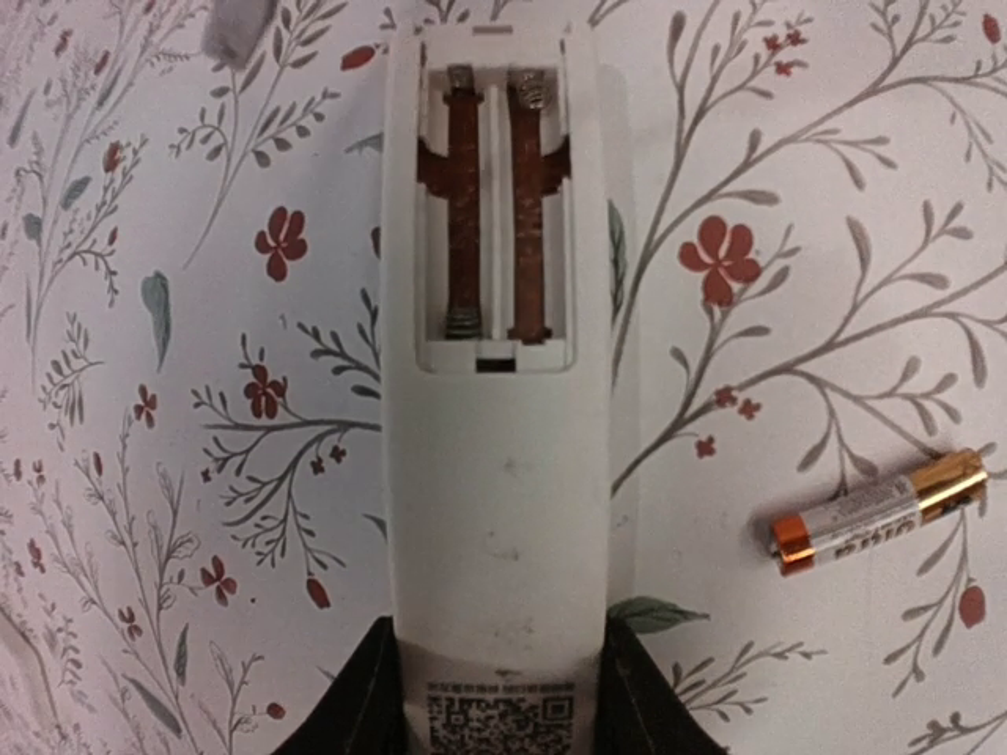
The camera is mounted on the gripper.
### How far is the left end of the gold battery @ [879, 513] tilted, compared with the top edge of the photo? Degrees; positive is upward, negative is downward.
-22

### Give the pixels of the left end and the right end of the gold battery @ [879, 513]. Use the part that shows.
[771, 552] and [985, 466]

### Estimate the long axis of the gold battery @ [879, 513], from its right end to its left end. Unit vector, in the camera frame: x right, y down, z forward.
(-0.91, 0.31, 0.28)

